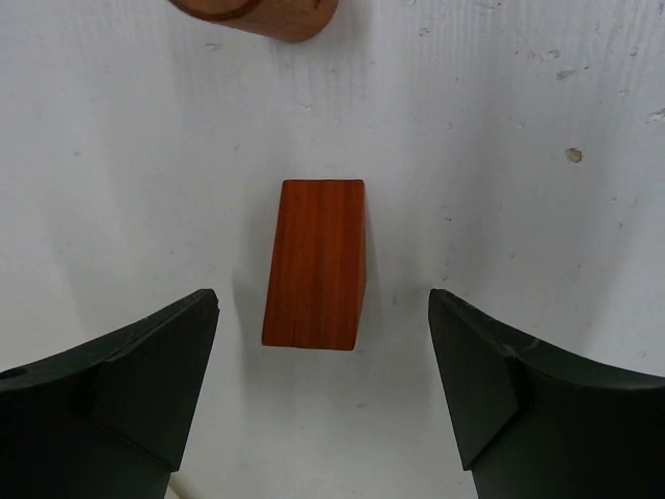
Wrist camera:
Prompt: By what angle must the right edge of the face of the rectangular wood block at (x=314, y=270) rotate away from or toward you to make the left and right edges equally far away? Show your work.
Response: Normal (right, down, forward): (-0.07, -0.33, -0.94)
Result: Turn it away from me by 7°.

